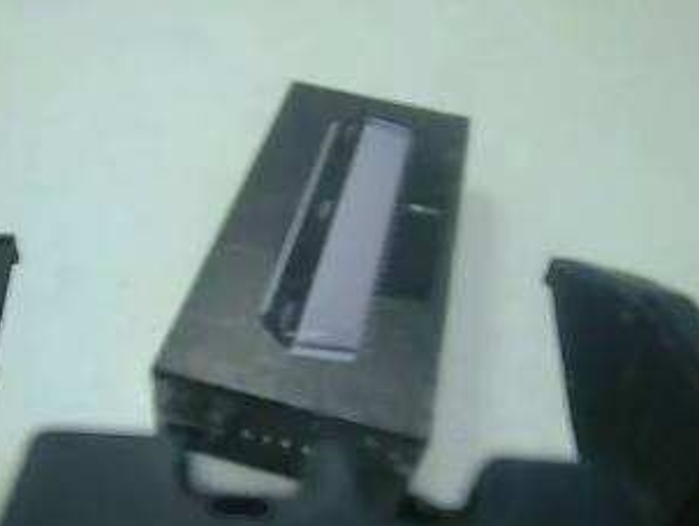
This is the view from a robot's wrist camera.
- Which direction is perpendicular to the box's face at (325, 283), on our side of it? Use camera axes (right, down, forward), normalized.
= (0.15, -0.71, -0.69)
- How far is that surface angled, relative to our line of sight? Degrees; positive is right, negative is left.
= 10
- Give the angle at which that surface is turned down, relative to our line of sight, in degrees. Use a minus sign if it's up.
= -44
